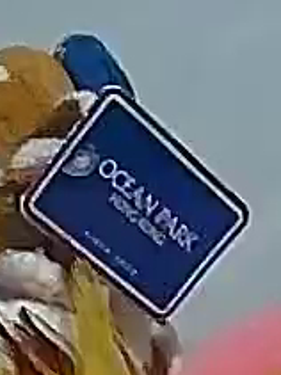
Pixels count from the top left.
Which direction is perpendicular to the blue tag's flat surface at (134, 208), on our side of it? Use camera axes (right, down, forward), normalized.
x=0.51, y=0.28, z=-0.81
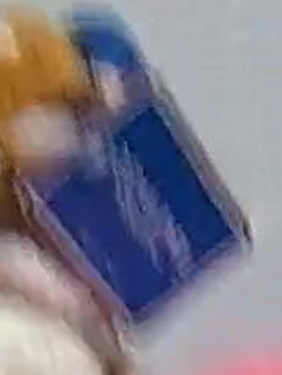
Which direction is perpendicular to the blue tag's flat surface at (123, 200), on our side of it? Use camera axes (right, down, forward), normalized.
x=0.58, y=0.37, z=-0.72
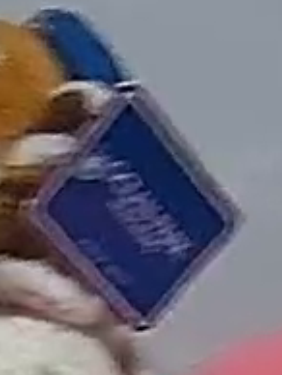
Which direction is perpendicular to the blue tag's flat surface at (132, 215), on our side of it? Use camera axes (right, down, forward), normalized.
x=0.67, y=0.33, z=-0.67
